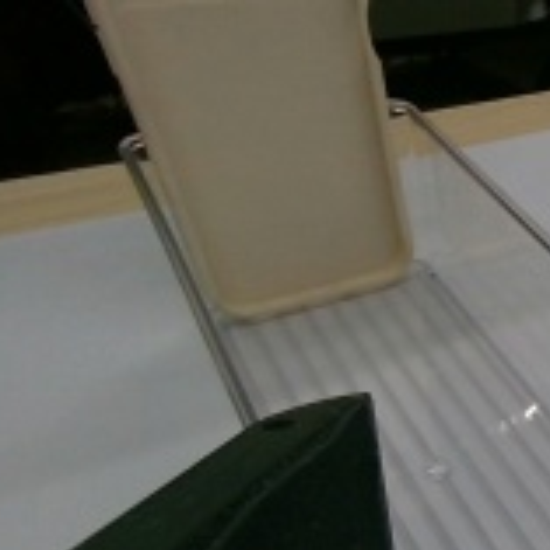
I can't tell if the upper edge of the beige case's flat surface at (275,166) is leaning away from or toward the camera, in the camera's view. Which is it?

toward

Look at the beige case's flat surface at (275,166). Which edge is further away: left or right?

right

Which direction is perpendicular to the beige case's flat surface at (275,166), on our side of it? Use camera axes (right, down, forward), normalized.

(0.21, 0.41, -0.89)

